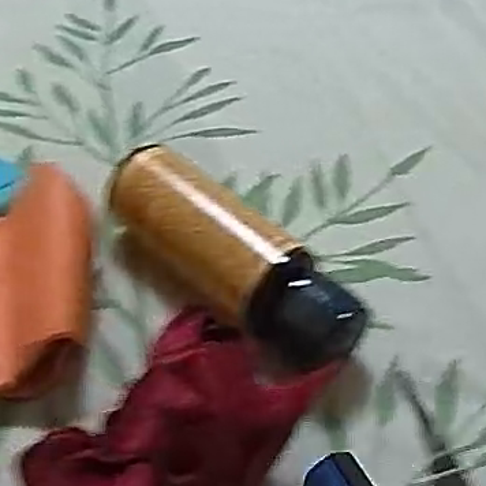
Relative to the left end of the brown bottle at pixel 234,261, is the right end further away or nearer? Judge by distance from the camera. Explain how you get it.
Ends: right 346,358; left 119,165
Axis, left to right (right, down, forward): [0.70, 0.57, -0.44]
Result: nearer
